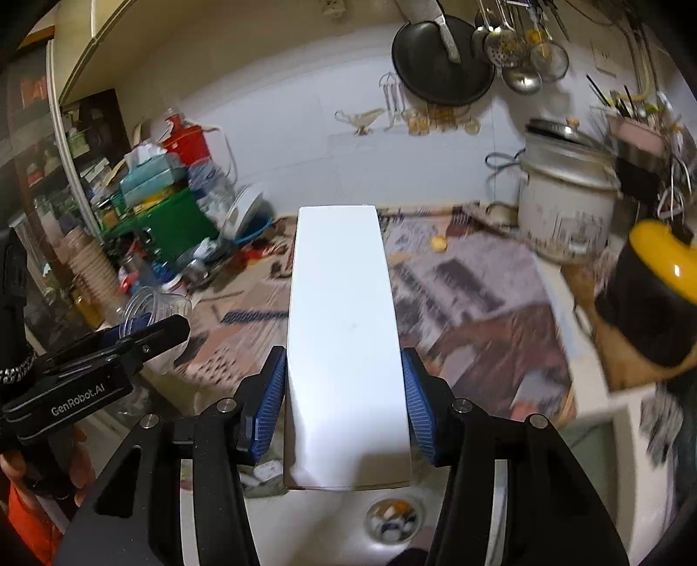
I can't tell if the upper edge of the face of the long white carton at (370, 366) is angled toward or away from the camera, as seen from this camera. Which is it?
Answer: Away.
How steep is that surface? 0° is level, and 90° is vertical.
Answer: 23 degrees.
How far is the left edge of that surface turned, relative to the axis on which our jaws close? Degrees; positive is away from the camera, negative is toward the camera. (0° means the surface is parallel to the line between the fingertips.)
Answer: 3
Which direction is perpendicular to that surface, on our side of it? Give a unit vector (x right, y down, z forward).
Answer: (-0.02, -0.53, -0.85)
